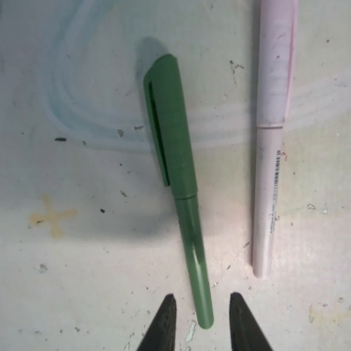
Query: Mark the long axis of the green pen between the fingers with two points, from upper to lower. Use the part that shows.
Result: [154, 55] and [209, 327]
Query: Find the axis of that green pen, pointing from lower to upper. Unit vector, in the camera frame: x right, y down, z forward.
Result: (-0.21, -0.95, -0.23)
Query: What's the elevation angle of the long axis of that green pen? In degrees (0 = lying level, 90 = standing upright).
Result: 1°
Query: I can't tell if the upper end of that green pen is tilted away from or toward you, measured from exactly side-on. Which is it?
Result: toward
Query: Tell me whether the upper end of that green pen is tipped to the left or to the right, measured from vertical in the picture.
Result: left
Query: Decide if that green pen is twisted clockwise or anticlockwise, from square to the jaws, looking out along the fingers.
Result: anticlockwise
